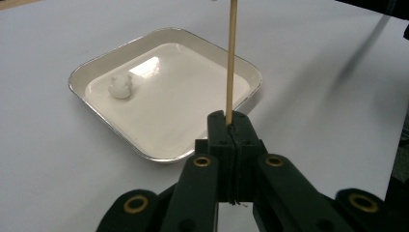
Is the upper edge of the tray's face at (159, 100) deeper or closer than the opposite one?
Deeper.
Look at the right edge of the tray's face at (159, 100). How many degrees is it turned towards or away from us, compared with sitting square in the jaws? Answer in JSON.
{"direction": "away", "degrees": 4}
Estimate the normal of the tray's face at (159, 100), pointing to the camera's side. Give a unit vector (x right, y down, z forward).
x=0.06, y=-0.63, z=-0.77
